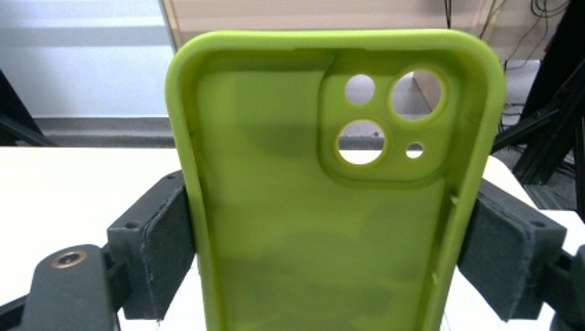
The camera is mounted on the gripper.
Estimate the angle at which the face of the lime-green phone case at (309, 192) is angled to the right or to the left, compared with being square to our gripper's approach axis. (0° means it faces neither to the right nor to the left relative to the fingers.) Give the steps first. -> Normal (right, down, forward): x=-0.04, y=0.36, z=-0.93
Fingers: x=-0.01, y=-0.30, z=0.96
Result: 2° left
